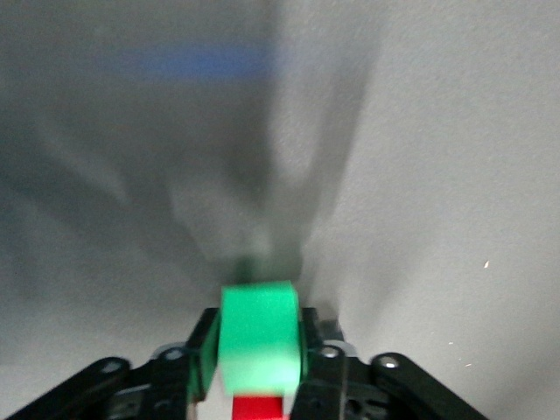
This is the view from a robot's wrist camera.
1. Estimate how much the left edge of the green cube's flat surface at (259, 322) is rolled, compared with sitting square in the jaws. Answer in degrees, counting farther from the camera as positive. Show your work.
Normal (right, down, forward): x=0.03, y=-0.81, z=-0.59
Line between the fingertips: x=1.00, y=-0.02, z=-0.01
Result: -3
